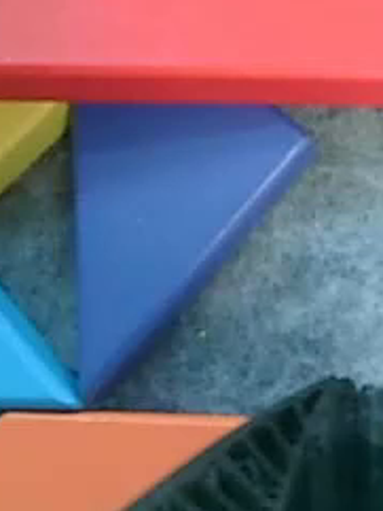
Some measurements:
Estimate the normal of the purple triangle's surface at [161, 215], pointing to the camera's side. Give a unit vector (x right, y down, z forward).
x=-0.26, y=-0.11, z=-0.96
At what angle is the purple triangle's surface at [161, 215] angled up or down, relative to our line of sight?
9 deg up
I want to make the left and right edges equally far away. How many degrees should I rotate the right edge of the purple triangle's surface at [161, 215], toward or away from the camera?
turn it 17 deg away from the camera
